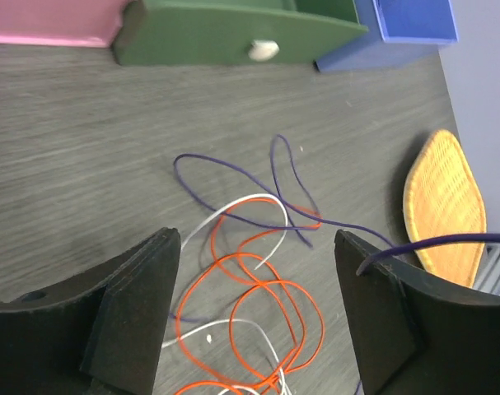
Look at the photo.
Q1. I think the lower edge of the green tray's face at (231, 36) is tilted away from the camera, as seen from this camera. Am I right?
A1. Yes.

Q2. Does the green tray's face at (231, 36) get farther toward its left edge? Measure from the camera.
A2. No.

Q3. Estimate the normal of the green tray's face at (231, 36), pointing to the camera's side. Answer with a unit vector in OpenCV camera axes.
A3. x=0.27, y=0.96, z=0.08

